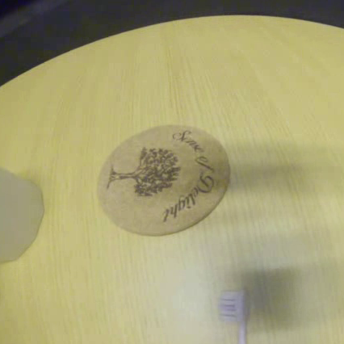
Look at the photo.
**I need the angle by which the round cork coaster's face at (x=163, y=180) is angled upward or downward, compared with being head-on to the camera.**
30 deg up.

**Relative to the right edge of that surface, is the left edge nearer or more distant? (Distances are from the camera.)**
More distant.

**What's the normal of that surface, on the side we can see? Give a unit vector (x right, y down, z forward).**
x=-0.19, y=-0.52, z=-0.83

